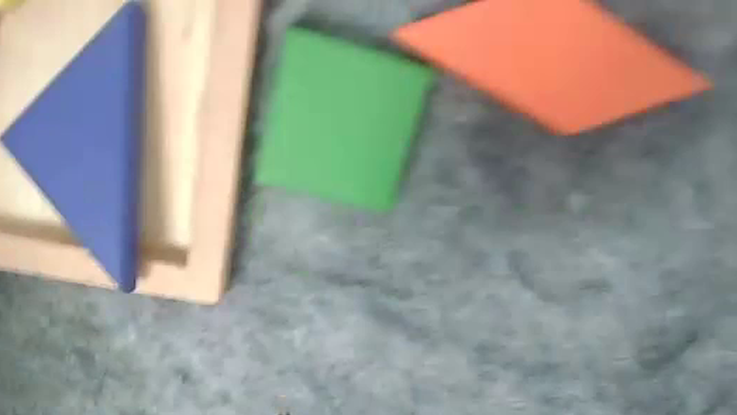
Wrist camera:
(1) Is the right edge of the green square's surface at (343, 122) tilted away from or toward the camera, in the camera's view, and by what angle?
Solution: toward by 2 deg
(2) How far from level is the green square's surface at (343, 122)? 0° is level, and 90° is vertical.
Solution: 0 deg
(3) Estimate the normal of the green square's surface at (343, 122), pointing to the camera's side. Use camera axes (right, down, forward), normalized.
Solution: (0.01, 0.24, -0.97)
